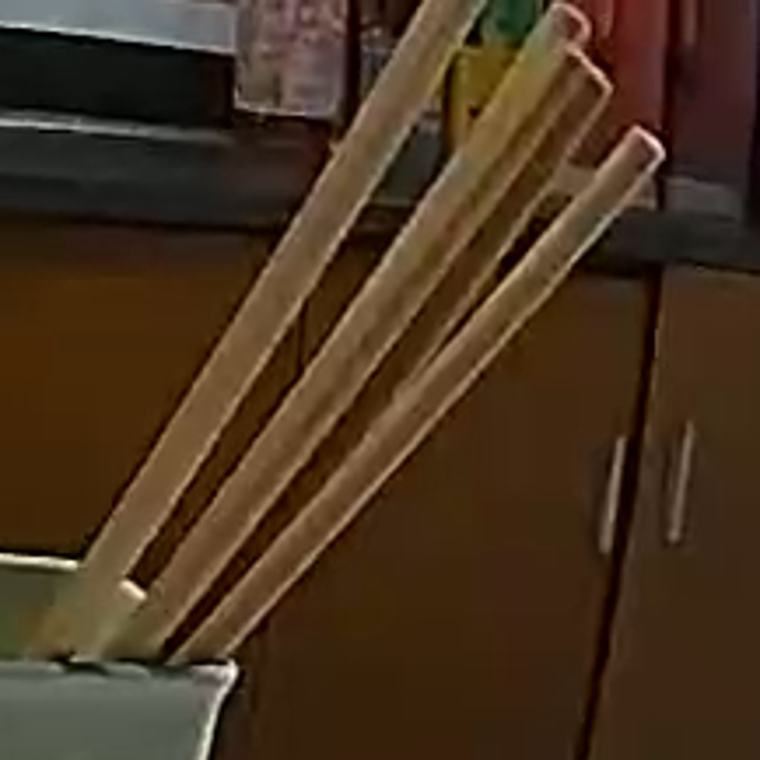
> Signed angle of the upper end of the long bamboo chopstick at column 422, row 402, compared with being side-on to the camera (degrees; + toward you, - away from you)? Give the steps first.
Ends: upper column 648, row 130; lower column 183, row 667
Axis, lower to upper (right, down, forward): (0.66, -0.72, -0.20)
Result: 11
